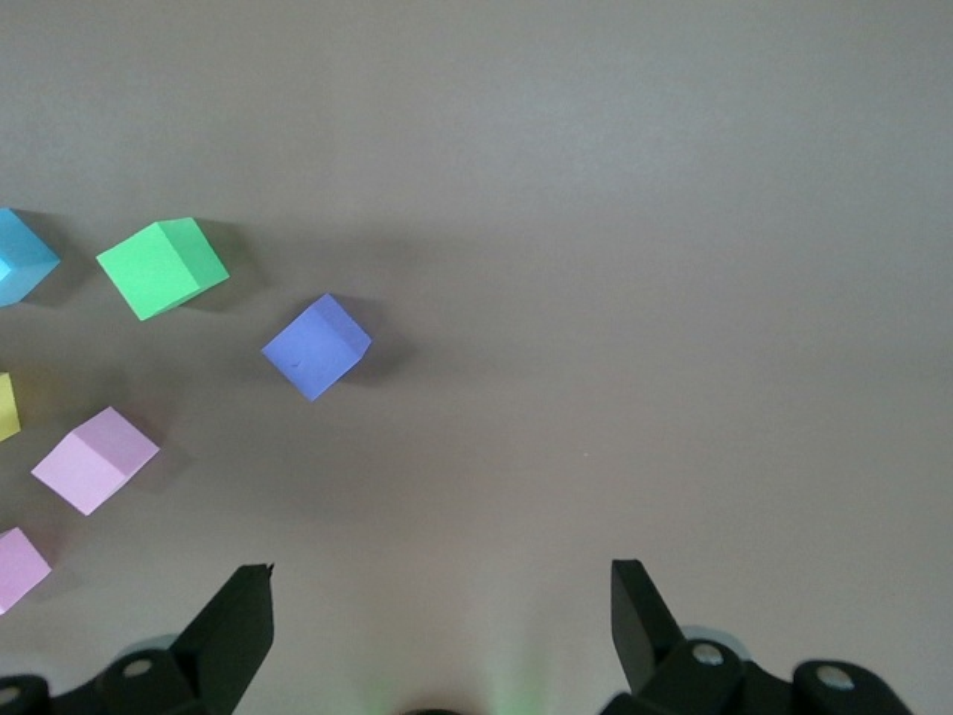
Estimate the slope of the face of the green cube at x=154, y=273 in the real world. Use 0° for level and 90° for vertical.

1 deg.

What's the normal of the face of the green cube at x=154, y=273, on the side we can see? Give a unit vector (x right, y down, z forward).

(0.01, 0.29, -0.96)

